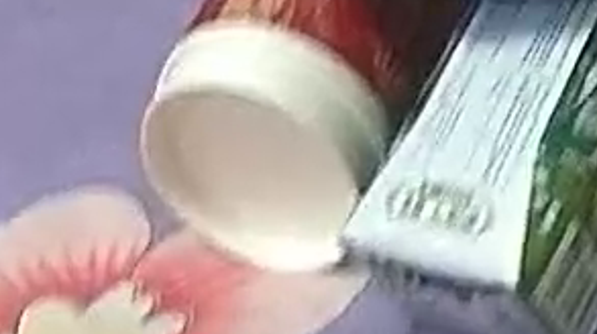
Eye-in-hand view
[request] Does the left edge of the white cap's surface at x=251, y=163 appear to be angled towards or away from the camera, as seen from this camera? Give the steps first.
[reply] Normal (right, down, forward): x=-0.40, y=0.70, z=-0.59
Result: Away from the camera
